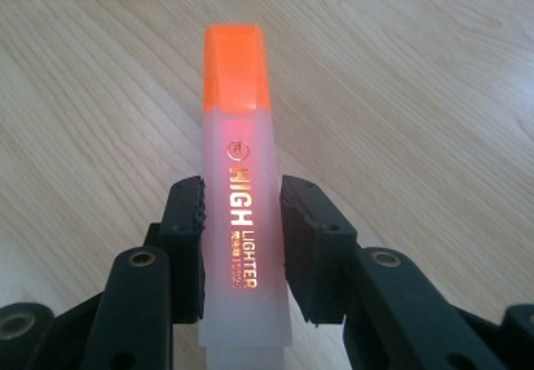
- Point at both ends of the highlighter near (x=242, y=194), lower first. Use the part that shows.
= (x=245, y=369) and (x=238, y=23)
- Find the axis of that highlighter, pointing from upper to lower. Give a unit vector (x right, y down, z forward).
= [0.04, 0.95, -0.31]
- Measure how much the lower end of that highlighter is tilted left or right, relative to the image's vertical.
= Right by 1 deg
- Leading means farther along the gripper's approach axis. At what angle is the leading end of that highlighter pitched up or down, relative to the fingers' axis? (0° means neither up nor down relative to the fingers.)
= Up by 54 deg
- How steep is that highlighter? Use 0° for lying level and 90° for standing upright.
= 6 deg
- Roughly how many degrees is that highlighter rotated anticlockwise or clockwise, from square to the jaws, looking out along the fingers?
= 0 deg
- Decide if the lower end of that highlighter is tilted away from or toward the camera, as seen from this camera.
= Toward
